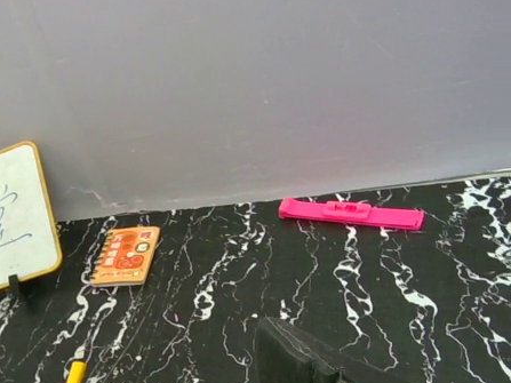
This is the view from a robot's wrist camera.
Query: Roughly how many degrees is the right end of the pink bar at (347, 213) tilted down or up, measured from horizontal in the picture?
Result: down by 5°
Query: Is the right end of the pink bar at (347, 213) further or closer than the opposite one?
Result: closer
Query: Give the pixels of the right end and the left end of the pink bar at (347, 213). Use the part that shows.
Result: (423, 220) and (279, 207)
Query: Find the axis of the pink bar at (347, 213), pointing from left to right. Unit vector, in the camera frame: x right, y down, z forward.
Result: [0.93, 0.09, -0.35]
